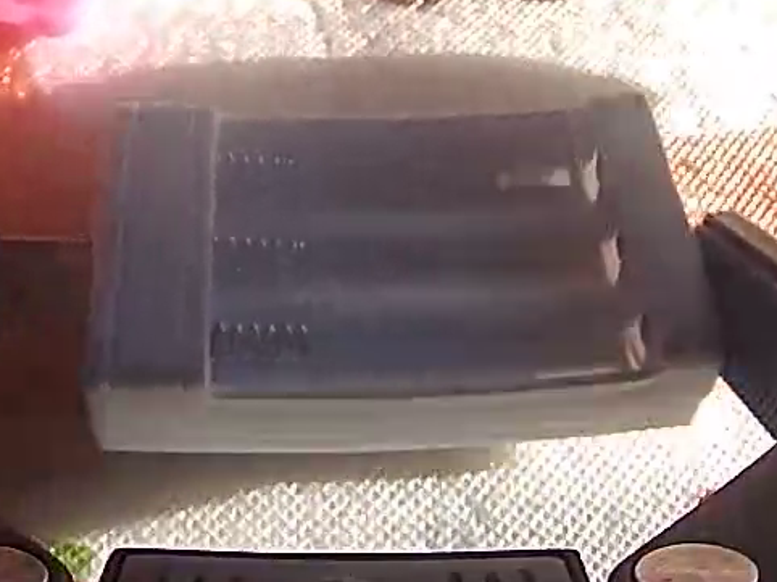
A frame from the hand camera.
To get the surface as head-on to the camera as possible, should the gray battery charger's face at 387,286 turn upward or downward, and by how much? Turn it down by 31 deg
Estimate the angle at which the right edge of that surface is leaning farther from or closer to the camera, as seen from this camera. Closer by 2 deg
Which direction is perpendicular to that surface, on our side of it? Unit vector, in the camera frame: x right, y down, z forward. (-0.02, -0.51, -0.86)
